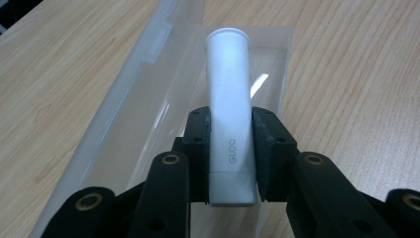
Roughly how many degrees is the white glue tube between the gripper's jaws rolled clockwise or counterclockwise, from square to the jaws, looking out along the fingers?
CCW by 1 degree

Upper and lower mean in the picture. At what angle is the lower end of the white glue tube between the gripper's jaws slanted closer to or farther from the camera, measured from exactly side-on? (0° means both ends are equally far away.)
closer by 23 degrees

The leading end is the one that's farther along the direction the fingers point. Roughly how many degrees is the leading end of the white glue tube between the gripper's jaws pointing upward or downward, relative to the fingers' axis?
up by 53 degrees

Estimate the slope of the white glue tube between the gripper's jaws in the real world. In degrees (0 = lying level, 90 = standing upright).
8 degrees

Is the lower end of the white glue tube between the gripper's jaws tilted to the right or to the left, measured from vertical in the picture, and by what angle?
right by 3 degrees

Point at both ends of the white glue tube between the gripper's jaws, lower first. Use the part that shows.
[234, 205] and [225, 28]

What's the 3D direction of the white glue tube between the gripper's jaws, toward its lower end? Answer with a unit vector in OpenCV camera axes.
[0.02, 0.94, -0.33]

